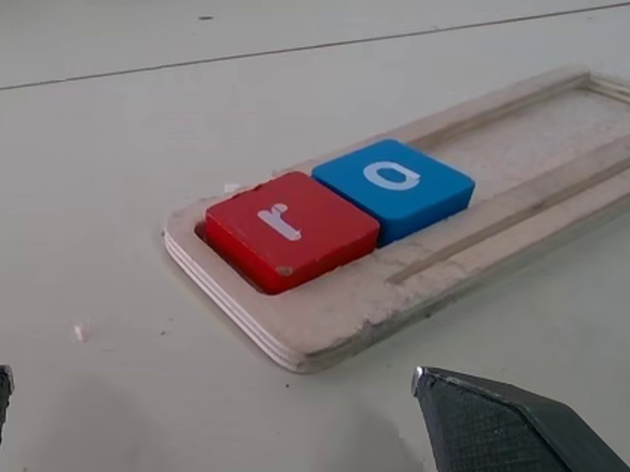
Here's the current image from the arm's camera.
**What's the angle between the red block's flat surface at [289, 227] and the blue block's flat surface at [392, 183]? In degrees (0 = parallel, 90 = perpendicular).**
2°

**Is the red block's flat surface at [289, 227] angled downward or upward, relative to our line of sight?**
Up

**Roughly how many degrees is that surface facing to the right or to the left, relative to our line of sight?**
7° right

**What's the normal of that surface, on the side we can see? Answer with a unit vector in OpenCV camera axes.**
(0.10, -0.78, -0.62)

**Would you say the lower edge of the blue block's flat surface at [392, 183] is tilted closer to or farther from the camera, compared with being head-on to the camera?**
Closer

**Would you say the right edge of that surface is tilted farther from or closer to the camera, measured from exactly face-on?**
Farther

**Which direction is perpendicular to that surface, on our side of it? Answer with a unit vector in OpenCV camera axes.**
(0.11, -0.79, -0.60)

